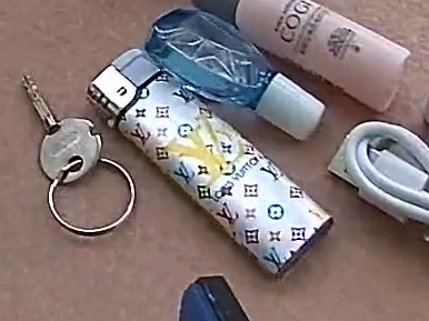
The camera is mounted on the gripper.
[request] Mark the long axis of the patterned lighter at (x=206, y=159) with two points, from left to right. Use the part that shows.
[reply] (x=103, y=68) and (x=307, y=252)
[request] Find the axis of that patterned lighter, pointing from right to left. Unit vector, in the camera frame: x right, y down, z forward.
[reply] [-0.71, -0.62, 0.34]
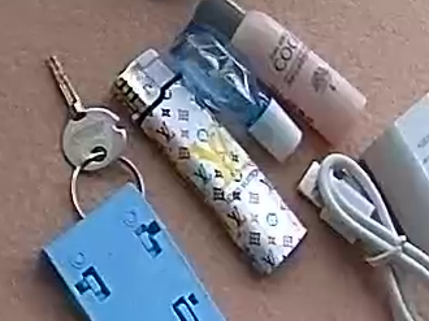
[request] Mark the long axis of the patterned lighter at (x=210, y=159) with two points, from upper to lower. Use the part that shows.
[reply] (x=127, y=65) and (x=287, y=258)
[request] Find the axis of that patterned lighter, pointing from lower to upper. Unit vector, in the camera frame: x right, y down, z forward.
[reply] [-0.68, -0.73, 0.05]
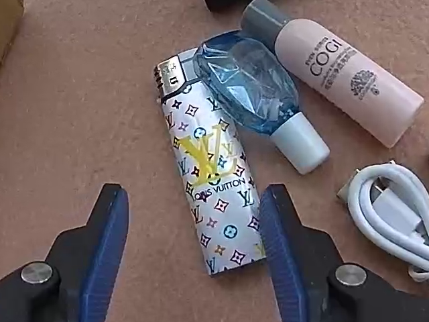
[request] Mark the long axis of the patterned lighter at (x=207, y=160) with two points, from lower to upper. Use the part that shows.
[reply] (x=242, y=265) and (x=172, y=55)
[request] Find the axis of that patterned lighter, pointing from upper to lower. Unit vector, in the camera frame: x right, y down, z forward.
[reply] [0.31, 0.92, -0.26]
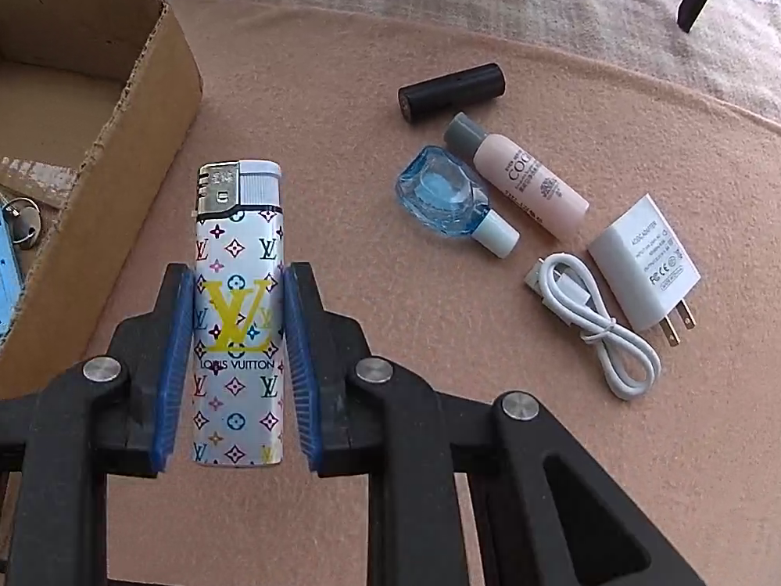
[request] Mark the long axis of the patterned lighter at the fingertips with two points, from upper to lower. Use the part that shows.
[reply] (x=245, y=159) and (x=232, y=467)
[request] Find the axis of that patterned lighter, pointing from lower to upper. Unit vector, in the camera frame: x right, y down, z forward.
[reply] [-0.03, -1.00, 0.07]
